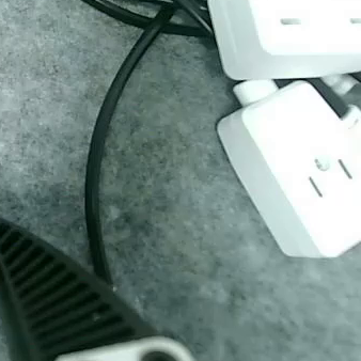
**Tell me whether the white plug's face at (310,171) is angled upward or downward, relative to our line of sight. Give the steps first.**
Normal (right, down, forward): x=0.32, y=-0.12, z=-0.94
Result: up

